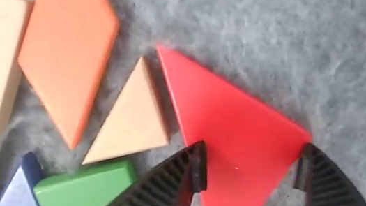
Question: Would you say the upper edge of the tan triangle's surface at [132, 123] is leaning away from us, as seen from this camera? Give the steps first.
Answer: Normal (right, down, forward): x=-0.05, y=0.26, z=-0.96
Result: Nope

